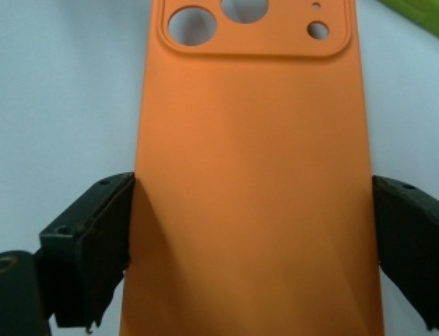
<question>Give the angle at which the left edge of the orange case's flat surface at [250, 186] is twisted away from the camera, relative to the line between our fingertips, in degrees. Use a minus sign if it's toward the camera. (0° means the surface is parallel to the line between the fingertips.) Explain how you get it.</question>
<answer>Normal (right, down, forward): (-0.02, -0.24, -0.97)
Line between the fingertips: (1.00, 0.01, 0.00)
Result: 2</answer>
